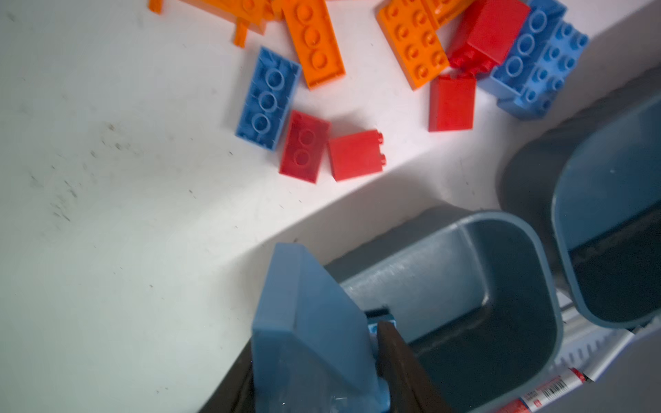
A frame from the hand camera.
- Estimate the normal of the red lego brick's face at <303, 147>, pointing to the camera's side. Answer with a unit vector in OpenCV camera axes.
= [0.04, 0.23, -0.97]
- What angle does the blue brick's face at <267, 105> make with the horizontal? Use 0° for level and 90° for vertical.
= 1 deg
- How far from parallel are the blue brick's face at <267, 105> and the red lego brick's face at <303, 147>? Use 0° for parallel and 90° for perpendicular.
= 2 deg
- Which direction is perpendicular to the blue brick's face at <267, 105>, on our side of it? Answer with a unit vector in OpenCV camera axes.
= [0.08, 0.22, -0.97]
